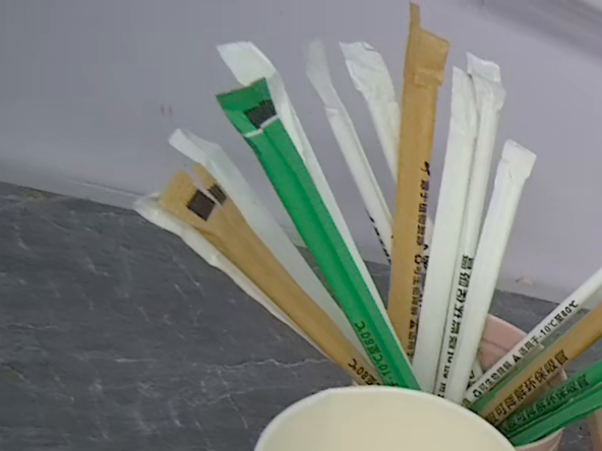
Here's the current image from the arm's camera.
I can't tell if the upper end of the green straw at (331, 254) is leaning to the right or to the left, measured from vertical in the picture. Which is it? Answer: Left
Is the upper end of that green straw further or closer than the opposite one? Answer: Closer
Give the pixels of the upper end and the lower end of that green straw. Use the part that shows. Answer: (238, 84) and (407, 392)
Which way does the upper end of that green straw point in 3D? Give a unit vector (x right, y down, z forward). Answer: x=-0.35, y=-0.82, z=-0.46
